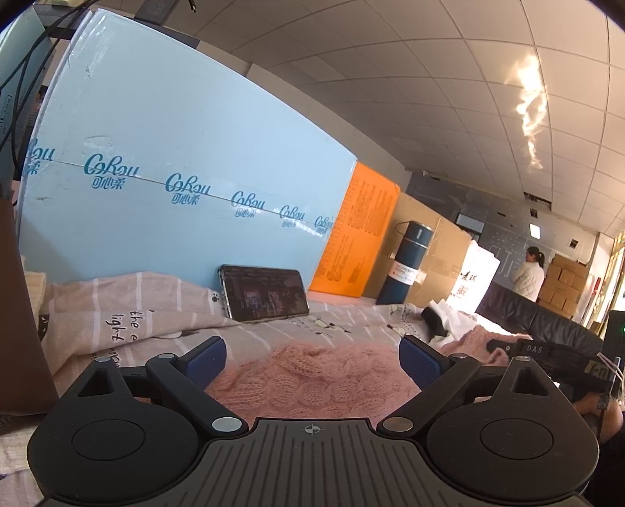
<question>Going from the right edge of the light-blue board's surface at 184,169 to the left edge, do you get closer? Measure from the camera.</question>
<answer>yes</answer>
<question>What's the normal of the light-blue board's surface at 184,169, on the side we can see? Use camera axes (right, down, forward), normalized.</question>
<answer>(0.76, 0.34, -0.56)</answer>
